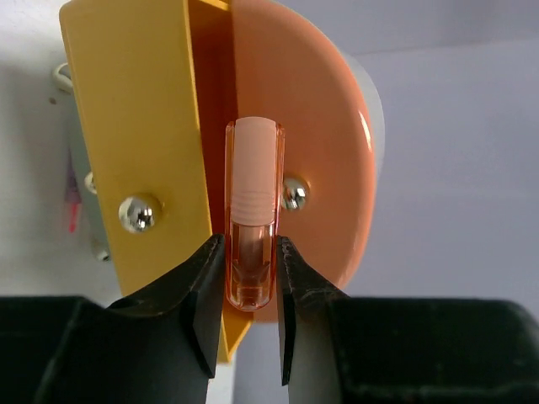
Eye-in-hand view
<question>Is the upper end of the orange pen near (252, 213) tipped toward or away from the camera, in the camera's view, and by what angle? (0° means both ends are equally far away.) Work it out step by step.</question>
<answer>Ends: upper (258, 117); lower (247, 310)
Axis, lower to upper (right, down, forward): x=0.06, y=-1.00, z=-0.01
Result: 3 degrees toward the camera.</answer>
